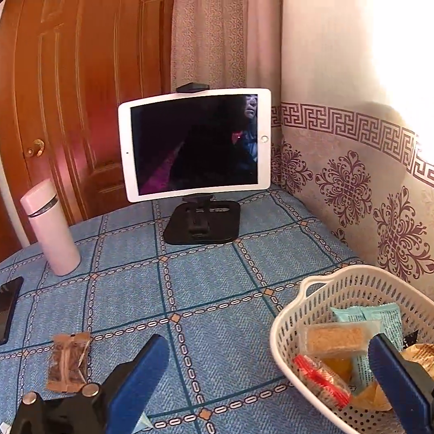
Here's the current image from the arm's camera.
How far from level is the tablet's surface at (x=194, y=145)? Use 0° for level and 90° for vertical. 80 degrees
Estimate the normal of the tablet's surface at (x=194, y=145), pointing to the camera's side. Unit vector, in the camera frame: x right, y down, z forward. x=0.00, y=0.34, z=-0.94
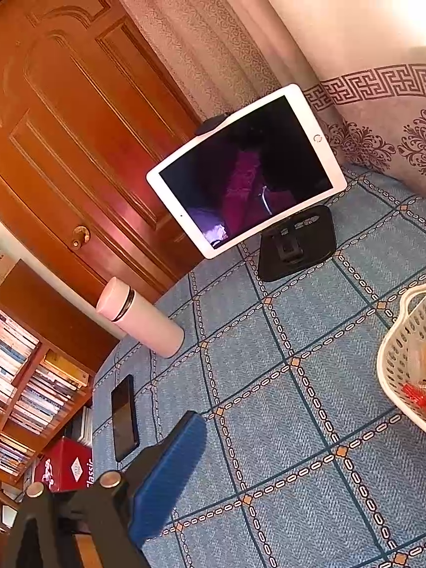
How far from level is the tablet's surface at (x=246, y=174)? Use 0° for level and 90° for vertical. 80 degrees
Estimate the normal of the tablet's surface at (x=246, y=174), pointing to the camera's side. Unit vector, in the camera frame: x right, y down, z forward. x=-0.16, y=0.56, z=-0.81
